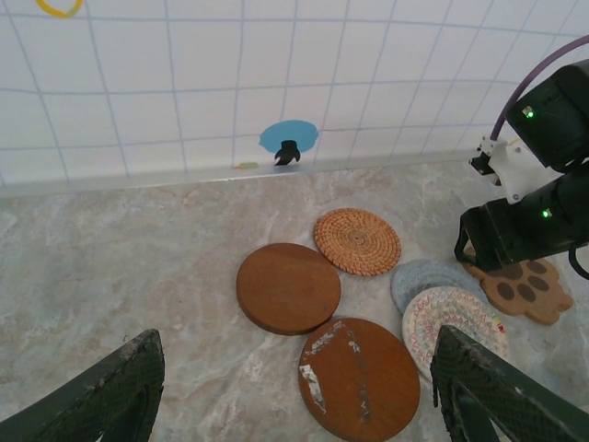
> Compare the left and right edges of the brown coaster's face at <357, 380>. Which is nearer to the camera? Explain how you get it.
Normal (right, down, forward): x=0.13, y=-0.69, z=-0.71
Result: left
